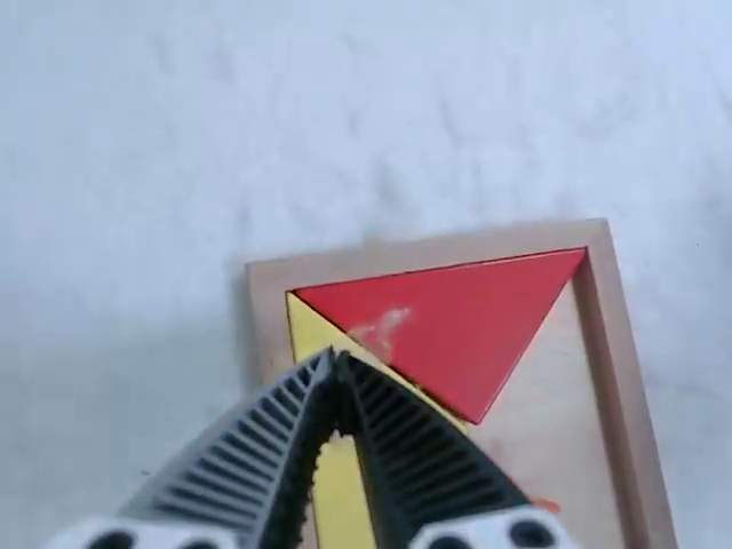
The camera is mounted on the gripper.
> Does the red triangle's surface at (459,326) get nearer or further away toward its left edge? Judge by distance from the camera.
nearer
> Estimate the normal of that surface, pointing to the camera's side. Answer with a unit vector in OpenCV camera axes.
(0.17, -0.16, -0.97)
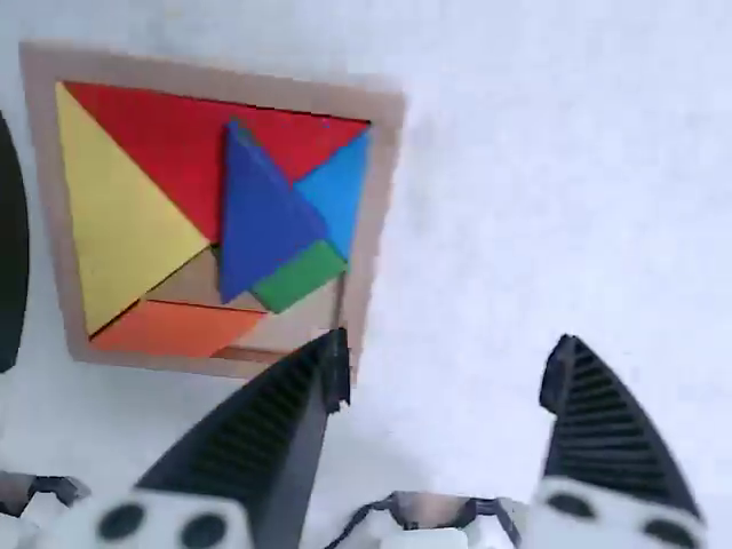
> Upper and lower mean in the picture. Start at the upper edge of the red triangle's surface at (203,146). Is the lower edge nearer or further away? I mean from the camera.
further away
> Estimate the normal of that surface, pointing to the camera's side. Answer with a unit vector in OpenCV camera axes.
(-0.03, 0.50, -0.87)
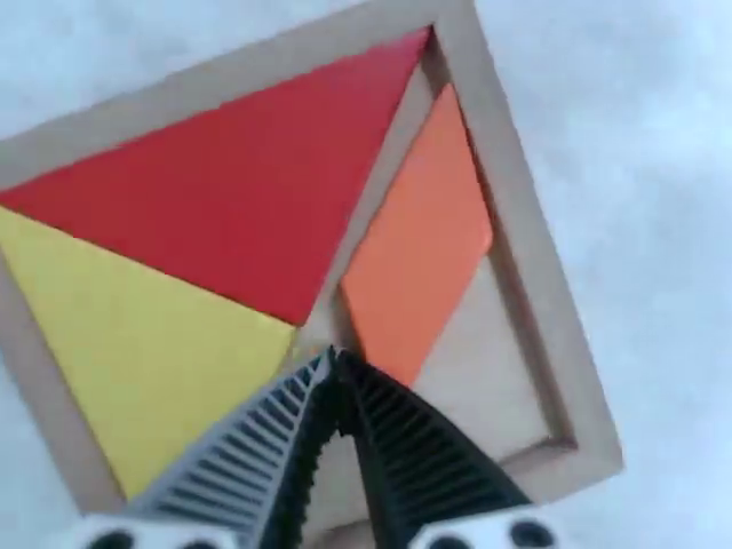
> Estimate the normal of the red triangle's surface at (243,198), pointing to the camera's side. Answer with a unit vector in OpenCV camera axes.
(0.08, 0.09, -0.99)
